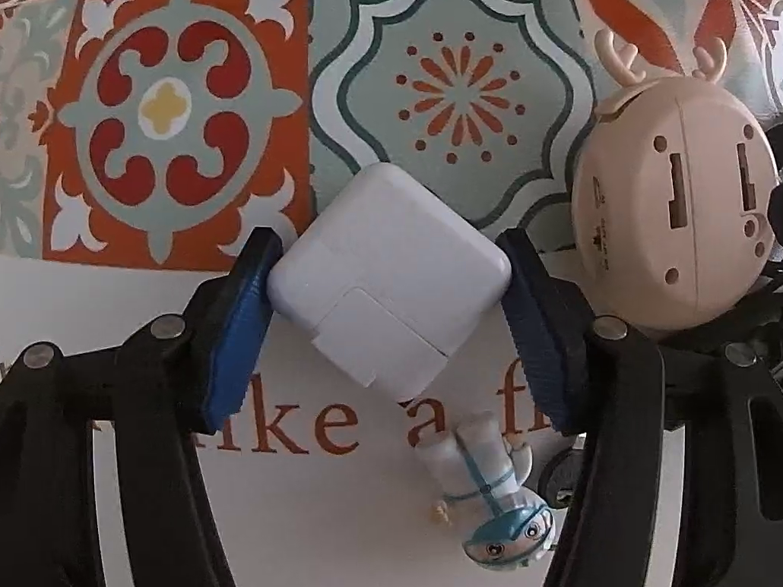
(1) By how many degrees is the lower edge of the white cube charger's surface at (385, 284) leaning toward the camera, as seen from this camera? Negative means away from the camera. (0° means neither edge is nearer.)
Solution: -2
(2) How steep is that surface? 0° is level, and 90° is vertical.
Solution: 3 degrees.
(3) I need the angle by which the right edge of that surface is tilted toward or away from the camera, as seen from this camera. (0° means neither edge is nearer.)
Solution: 0 degrees.
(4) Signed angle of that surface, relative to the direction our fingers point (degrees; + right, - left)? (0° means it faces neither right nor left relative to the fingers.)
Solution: -1
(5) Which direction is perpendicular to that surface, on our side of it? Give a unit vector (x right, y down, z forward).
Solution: x=0.01, y=0.05, z=-1.00
